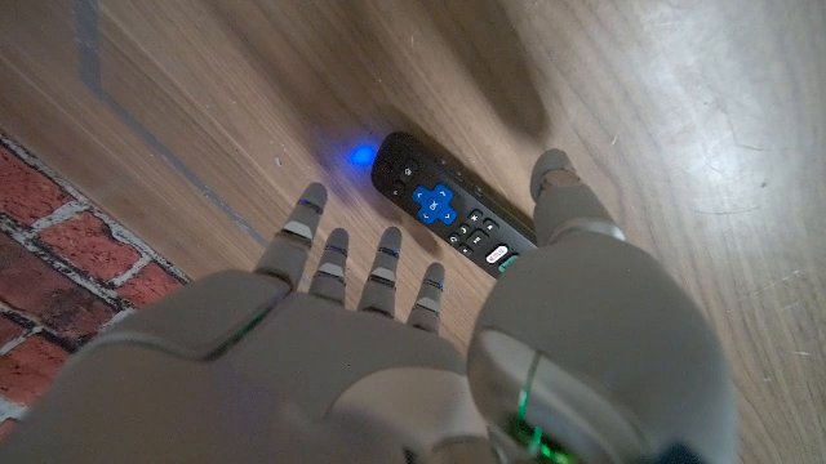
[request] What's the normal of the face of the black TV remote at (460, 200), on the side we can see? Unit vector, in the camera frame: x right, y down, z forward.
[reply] x=-0.34, y=0.59, z=-0.73
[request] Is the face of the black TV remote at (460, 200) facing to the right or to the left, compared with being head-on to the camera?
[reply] Left
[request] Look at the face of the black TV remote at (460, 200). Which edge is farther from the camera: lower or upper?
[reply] Lower
